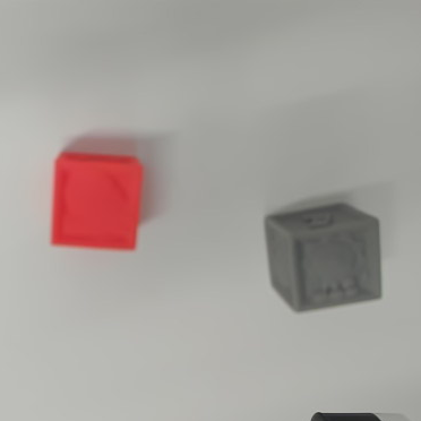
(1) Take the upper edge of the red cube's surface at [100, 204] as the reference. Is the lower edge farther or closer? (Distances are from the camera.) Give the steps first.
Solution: Normal (right, down, forward): [0.19, 0.17, -0.97]
Result: farther
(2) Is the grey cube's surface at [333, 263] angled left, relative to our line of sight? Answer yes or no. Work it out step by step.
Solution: Normal (right, down, forward): [0.19, 0.19, -0.96]
Result: no
